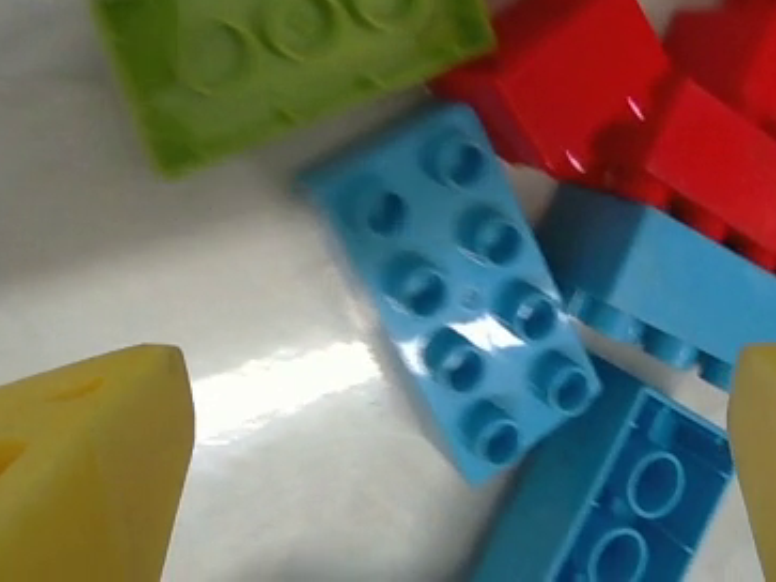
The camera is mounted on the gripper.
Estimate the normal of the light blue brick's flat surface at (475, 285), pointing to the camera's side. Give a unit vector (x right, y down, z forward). (0.35, 0.26, -0.90)
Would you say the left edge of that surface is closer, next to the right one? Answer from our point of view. yes
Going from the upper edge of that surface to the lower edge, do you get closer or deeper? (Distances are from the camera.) deeper
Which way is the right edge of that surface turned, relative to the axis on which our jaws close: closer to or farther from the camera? farther
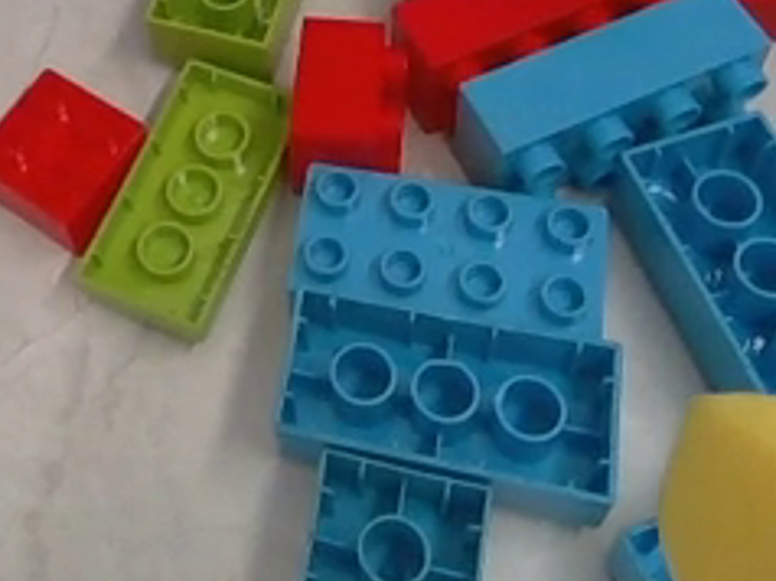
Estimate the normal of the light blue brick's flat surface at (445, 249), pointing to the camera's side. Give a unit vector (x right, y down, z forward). (0.04, -0.38, -0.92)
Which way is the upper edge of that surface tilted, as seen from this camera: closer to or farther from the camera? farther
